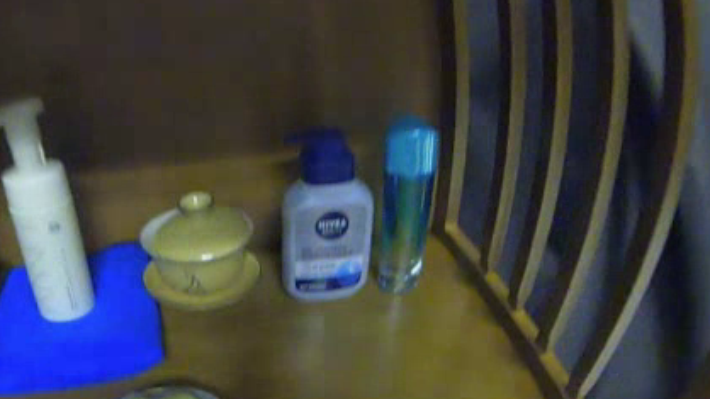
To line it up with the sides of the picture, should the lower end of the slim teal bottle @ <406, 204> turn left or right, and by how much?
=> turn it right by 6°
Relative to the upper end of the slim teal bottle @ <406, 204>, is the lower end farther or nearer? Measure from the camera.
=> farther
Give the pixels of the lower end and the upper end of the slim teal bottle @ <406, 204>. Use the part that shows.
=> <393, 292> and <412, 116>
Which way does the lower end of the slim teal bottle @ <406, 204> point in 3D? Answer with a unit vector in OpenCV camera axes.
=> x=-0.04, y=0.87, z=0.49
